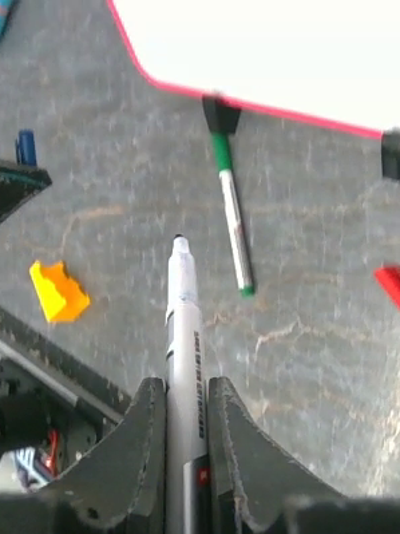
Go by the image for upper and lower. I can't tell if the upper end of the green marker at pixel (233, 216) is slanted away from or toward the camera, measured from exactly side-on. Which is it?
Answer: Away from the camera
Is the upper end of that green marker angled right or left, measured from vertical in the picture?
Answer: Left
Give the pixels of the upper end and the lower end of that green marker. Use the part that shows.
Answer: (218, 132) and (247, 296)
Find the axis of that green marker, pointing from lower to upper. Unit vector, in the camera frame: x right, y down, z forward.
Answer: [-0.17, -0.97, 0.16]
